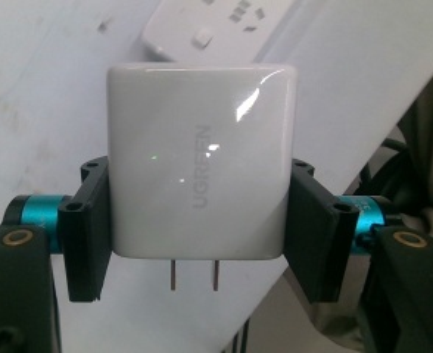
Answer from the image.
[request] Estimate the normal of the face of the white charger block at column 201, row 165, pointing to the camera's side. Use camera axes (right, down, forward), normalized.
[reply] [0.12, 0.22, -0.97]
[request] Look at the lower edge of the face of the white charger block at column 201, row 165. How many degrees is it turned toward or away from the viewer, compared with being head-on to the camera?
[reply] Away from the viewer by 11°
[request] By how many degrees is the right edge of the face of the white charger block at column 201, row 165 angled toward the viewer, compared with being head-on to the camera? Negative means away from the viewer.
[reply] -5
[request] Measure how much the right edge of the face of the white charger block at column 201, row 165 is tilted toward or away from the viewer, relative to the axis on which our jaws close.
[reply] Toward the viewer by 2°
